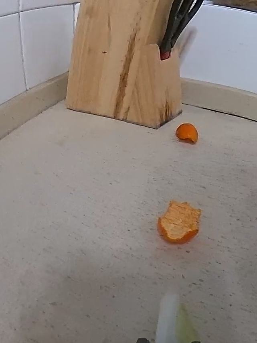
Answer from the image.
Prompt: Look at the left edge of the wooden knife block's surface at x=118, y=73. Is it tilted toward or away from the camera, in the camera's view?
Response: Away from the camera

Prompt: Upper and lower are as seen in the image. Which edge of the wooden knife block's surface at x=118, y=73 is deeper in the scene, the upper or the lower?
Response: The lower edge

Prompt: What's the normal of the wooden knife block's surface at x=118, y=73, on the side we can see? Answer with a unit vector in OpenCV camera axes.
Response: x=-0.54, y=0.46, z=-0.70

